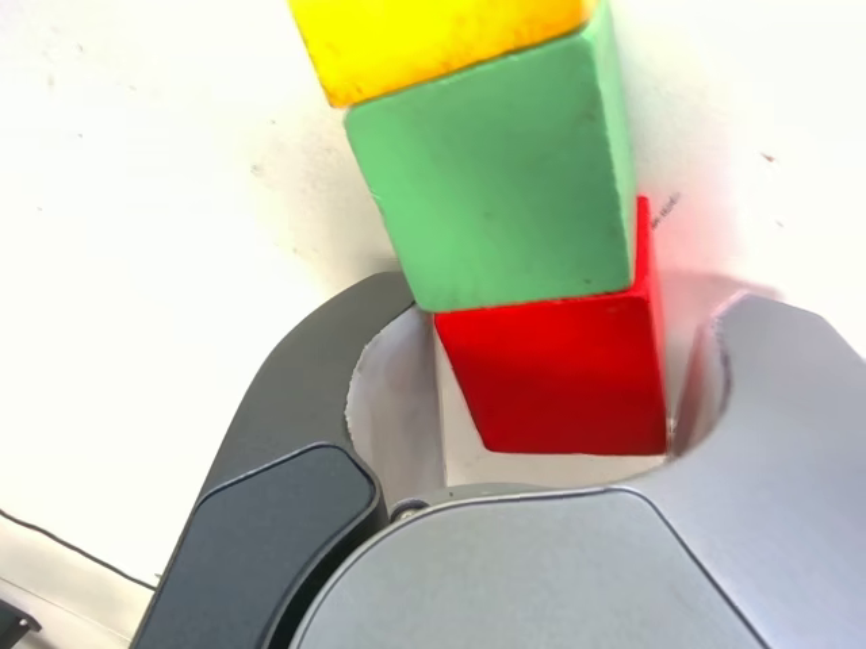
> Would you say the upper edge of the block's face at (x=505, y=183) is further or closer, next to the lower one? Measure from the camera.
Closer.
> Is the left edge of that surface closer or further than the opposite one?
Further.
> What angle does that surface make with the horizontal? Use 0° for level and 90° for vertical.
3 deg.
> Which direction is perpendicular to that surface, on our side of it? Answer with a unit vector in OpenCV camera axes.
(-0.26, 0.57, -0.78)
